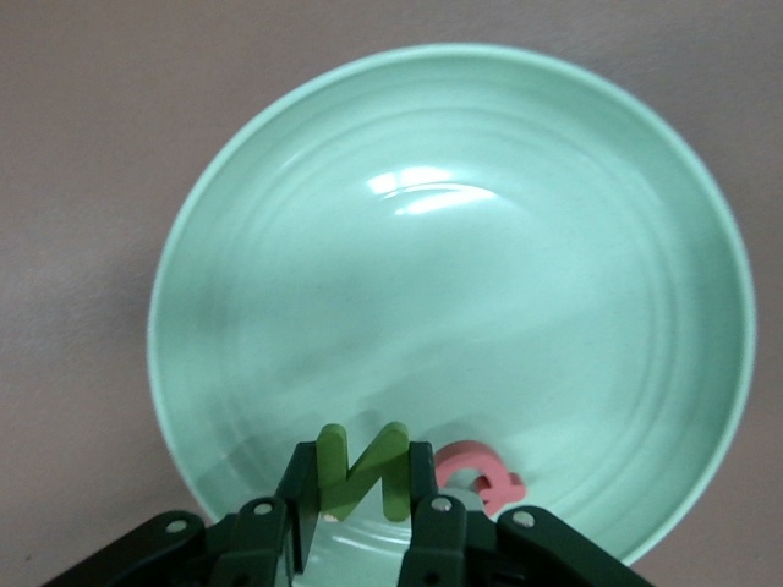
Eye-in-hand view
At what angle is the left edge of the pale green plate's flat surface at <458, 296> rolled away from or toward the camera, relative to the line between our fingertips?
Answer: 1 degree away from the camera.
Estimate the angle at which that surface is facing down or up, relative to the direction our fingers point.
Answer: 5 degrees down.
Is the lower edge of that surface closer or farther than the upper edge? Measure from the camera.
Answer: Farther.
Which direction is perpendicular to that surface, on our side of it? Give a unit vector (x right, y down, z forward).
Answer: [-0.02, 0.20, -0.98]
